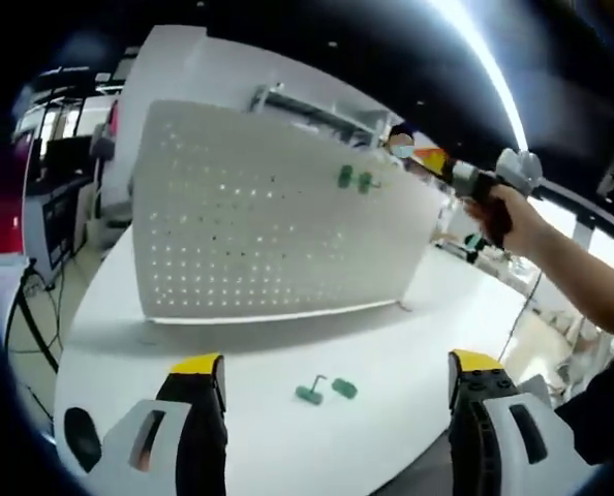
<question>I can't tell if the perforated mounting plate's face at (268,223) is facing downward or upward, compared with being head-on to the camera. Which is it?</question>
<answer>down</answer>
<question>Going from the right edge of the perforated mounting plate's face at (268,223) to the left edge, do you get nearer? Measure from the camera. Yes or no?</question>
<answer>yes</answer>
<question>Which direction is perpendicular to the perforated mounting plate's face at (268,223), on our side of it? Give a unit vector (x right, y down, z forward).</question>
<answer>x=0.43, y=0.41, z=-0.80</answer>
